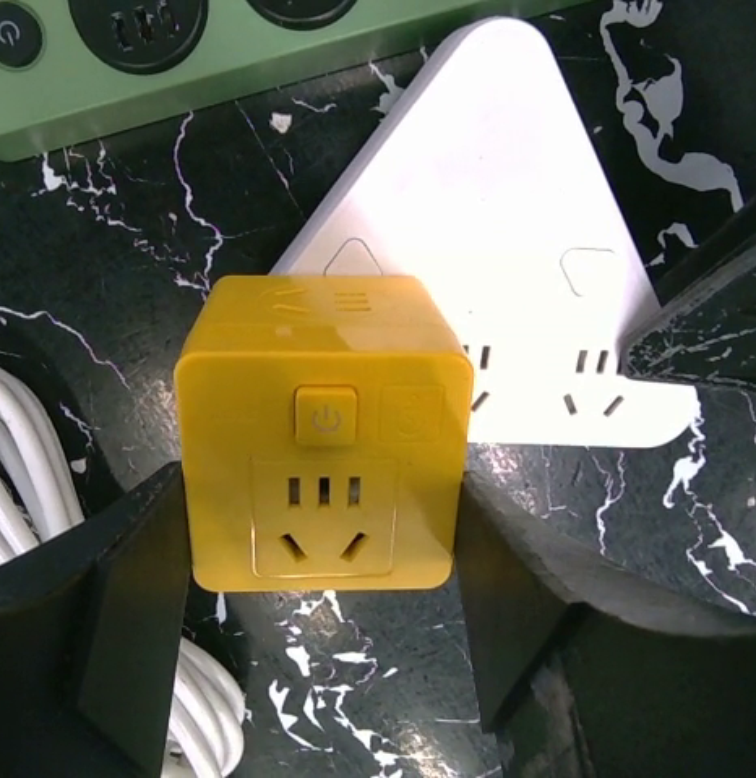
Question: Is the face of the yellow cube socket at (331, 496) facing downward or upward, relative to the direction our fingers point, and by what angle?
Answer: Upward by 25°

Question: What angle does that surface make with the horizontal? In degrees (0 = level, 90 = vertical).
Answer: 12°

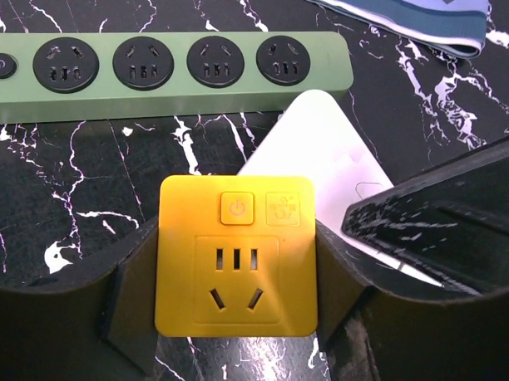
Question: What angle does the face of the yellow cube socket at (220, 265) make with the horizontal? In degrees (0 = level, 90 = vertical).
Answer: 6°

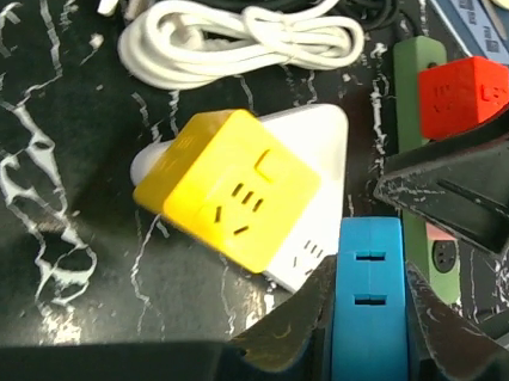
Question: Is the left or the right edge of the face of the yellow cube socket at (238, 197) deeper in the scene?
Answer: The right edge

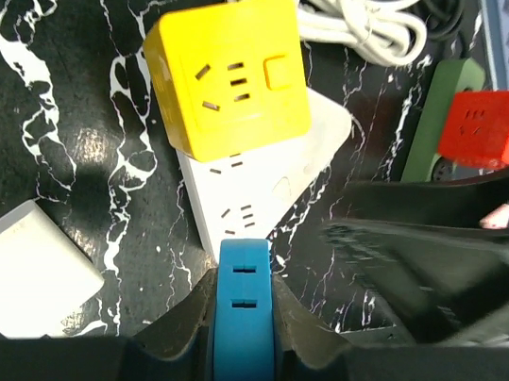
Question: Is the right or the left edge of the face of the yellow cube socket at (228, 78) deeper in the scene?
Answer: The right edge

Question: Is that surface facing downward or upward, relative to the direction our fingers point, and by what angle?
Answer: Upward by 32°

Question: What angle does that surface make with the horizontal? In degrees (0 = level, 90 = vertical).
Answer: 11°

